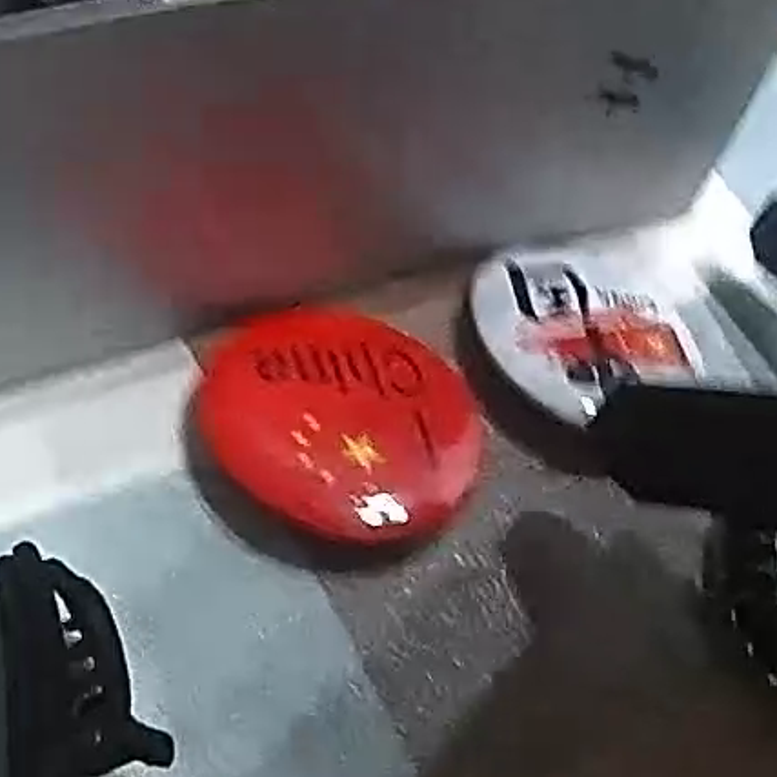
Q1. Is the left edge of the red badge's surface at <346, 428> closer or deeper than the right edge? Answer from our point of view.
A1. Closer

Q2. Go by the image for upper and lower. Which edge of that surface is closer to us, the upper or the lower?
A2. The lower edge

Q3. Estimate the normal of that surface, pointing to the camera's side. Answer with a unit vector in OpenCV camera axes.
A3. x=0.29, y=-0.63, z=-0.72

